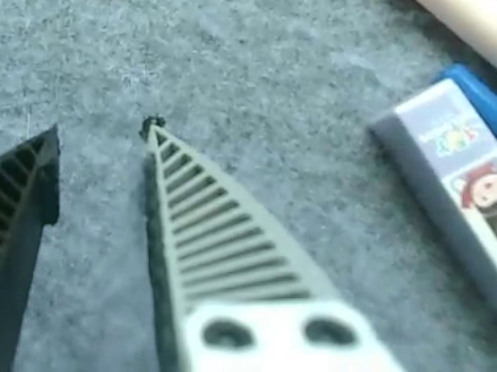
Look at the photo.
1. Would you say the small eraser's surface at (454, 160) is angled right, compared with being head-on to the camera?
Yes.
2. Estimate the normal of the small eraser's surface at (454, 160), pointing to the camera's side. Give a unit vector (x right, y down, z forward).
(0.18, -0.07, -0.98)
